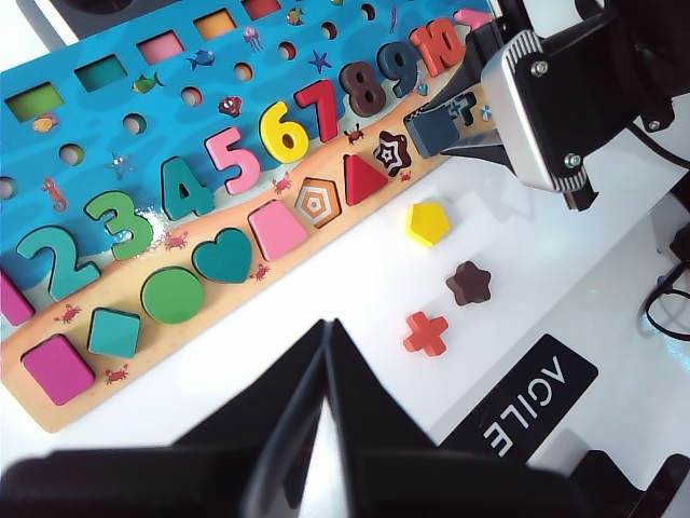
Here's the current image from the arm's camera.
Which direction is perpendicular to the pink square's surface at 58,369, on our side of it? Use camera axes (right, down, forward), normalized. x=0.41, y=0.04, z=-0.91
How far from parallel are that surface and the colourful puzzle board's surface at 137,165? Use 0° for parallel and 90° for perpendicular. 5 degrees
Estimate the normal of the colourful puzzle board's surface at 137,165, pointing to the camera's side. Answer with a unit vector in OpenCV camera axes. x=0.44, y=-0.05, z=-0.90
